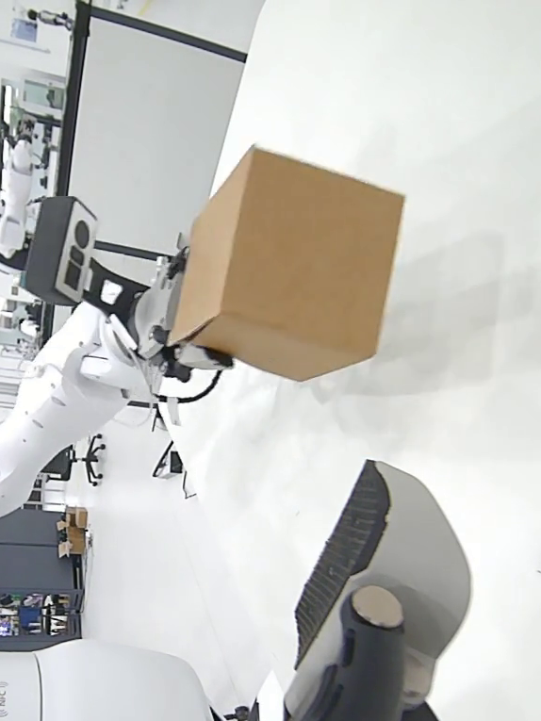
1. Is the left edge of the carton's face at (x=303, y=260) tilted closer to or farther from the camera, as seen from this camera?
Closer
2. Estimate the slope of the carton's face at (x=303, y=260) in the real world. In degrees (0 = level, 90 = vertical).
74°
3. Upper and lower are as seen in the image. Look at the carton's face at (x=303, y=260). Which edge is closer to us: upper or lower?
Lower
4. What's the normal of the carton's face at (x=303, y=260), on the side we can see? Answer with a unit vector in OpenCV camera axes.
x=0.23, y=-0.11, z=-0.97
